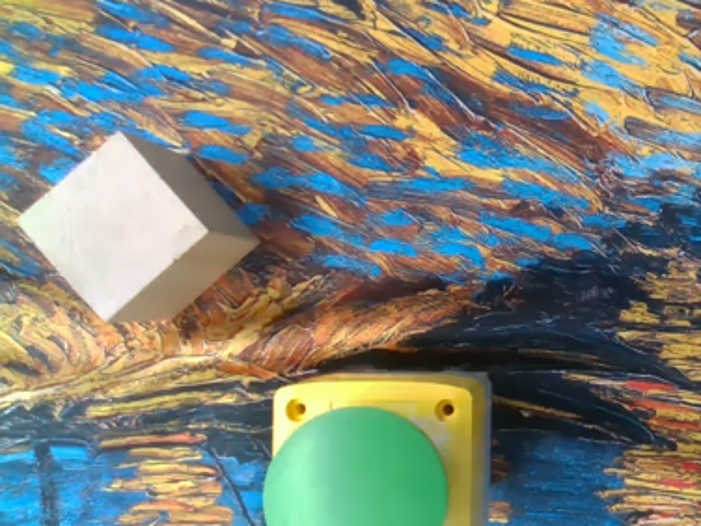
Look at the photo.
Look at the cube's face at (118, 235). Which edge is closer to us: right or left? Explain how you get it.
Normal (right, down, forward): [-0.27, -0.03, -0.96]
Result: Right
